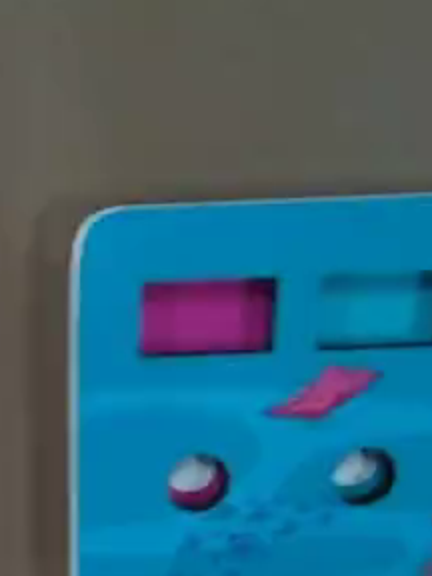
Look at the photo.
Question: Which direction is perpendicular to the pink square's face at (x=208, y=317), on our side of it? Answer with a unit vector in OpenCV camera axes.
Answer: [0.29, 0.12, -0.95]

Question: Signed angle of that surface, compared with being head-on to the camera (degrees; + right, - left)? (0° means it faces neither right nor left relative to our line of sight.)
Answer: 17

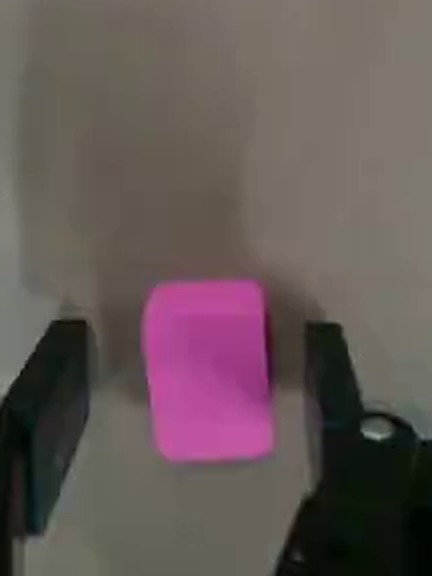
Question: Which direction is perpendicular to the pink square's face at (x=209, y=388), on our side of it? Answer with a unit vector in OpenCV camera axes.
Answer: [-0.04, 0.39, -0.92]

